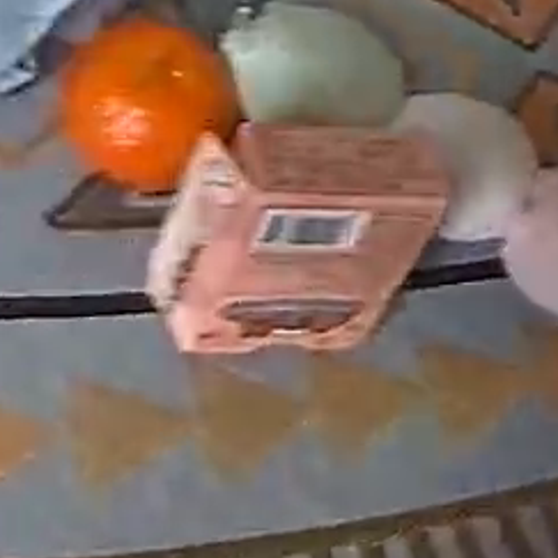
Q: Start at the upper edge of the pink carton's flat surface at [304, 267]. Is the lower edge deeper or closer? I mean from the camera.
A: Deeper.
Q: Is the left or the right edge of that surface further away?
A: The right edge.
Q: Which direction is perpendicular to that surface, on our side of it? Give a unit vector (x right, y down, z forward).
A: [0.19, 0.81, -0.55]
